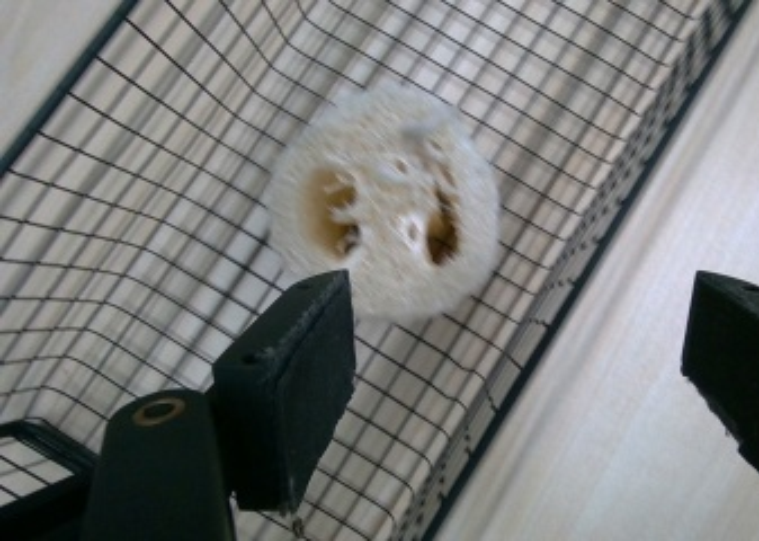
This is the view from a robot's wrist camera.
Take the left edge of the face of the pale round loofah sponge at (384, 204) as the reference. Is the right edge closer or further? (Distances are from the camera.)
Closer.
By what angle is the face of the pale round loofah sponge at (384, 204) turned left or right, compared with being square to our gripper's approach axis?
Left by 1°.
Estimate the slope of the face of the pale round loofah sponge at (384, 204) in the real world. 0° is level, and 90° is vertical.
16°.
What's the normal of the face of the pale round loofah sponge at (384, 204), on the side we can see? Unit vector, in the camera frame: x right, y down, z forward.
(-0.21, 0.17, -0.96)
